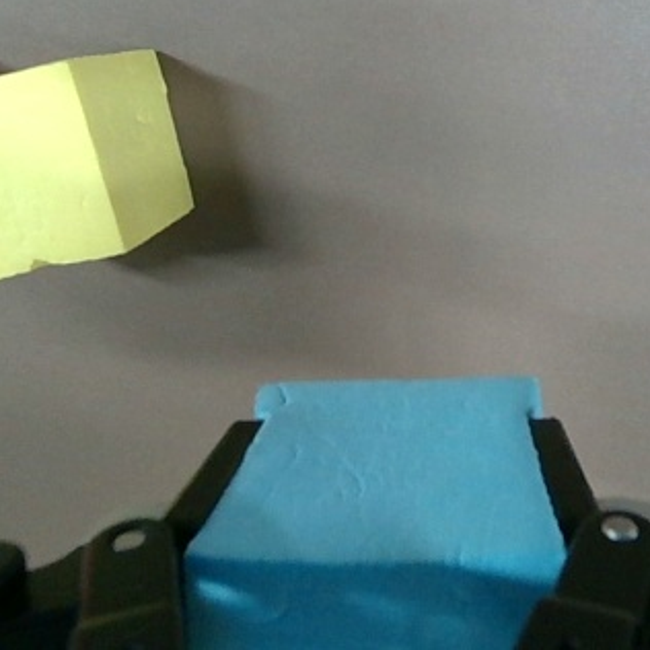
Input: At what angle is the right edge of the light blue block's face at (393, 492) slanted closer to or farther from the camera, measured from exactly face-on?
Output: 3 degrees closer to the camera
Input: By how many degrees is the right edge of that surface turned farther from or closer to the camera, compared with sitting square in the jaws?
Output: 0 degrees
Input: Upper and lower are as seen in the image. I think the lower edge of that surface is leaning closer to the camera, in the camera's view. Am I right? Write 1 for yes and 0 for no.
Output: 1
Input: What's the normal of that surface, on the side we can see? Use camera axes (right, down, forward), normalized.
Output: (-0.05, -0.92, -0.38)
